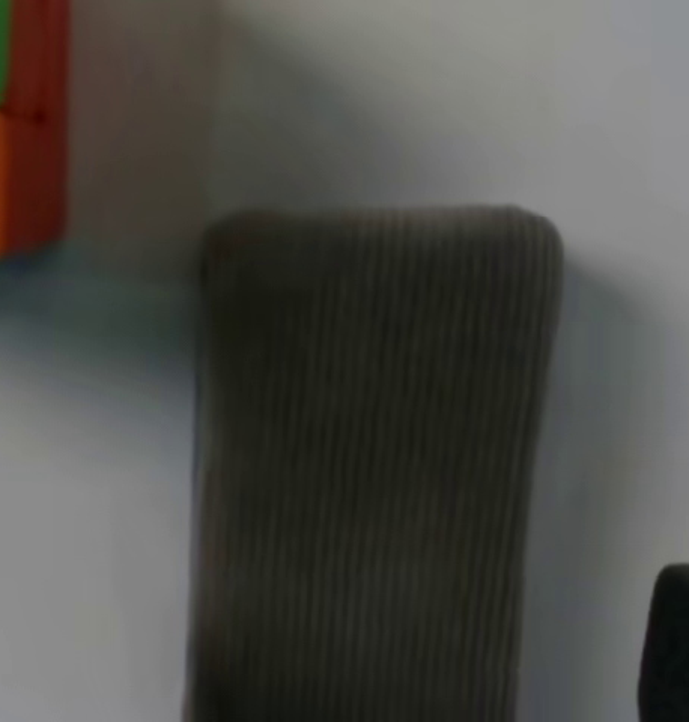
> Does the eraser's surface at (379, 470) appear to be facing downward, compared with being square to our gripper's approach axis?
no
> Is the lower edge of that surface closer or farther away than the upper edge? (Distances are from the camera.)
farther away
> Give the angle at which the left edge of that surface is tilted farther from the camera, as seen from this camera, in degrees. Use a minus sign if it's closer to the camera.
-8
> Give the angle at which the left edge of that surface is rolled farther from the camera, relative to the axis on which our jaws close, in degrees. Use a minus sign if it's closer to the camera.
1
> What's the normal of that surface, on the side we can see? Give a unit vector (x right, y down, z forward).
x=0.09, y=0.22, z=-0.97
